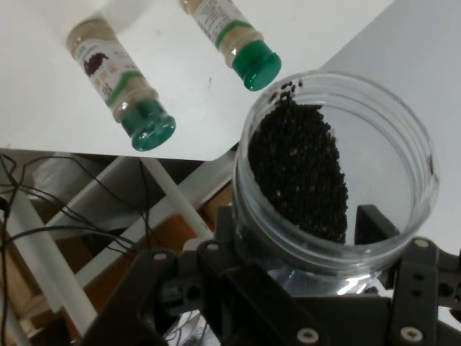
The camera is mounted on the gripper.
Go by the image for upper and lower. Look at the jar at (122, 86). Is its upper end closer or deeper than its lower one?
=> deeper
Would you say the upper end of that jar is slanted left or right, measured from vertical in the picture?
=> left
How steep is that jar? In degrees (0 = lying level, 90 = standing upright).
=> 88°
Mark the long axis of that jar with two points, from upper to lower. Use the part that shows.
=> (80, 23) and (161, 143)
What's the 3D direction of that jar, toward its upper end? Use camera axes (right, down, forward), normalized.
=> x=-0.56, y=-0.80, z=0.22
